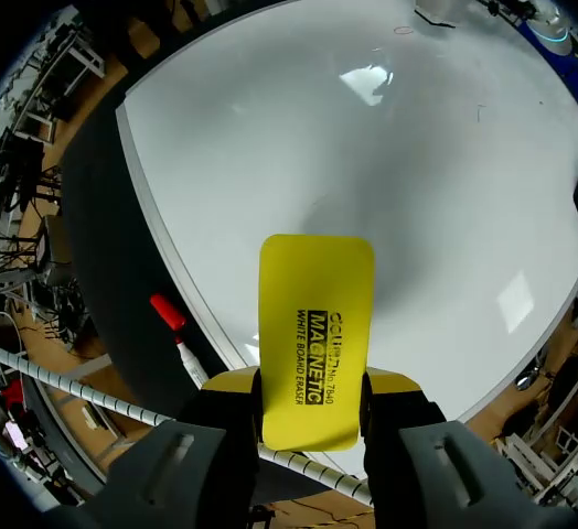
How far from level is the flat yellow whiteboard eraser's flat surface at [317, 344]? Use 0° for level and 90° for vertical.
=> 8 degrees
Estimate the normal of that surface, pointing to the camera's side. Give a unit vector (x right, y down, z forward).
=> (-0.07, -0.10, -0.99)
